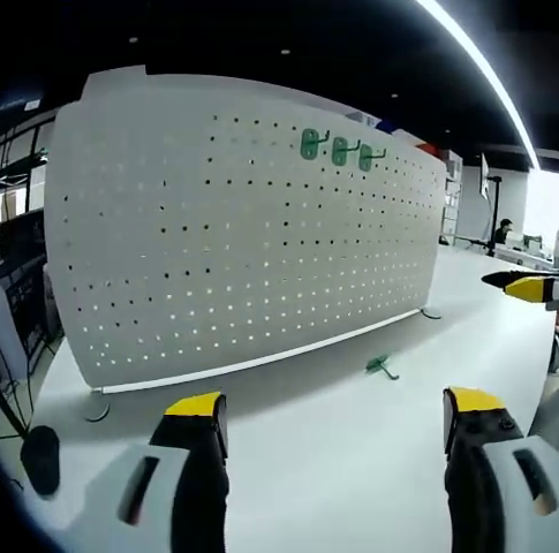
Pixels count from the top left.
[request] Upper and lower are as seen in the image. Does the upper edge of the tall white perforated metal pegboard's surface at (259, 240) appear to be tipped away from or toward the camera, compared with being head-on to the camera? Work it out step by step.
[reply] Normal (right, down, forward): x=0.41, y=0.28, z=-0.87
Result: Toward
